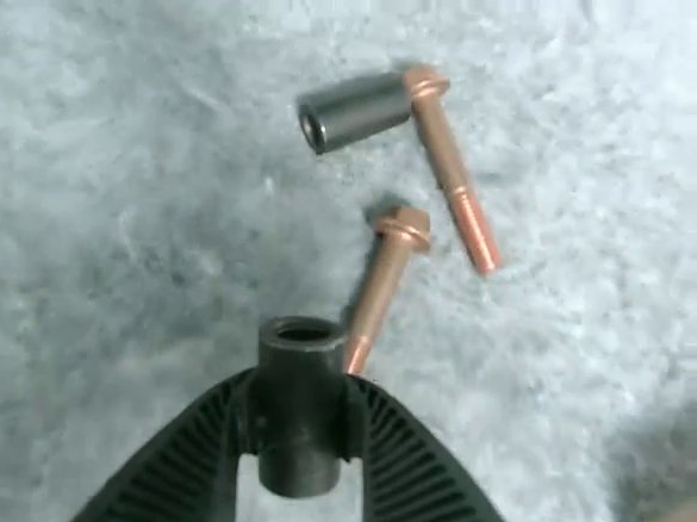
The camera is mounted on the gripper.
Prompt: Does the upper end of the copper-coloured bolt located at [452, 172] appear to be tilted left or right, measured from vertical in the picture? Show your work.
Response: Ends: upper [412, 67]; lower [489, 272]
Result: Left

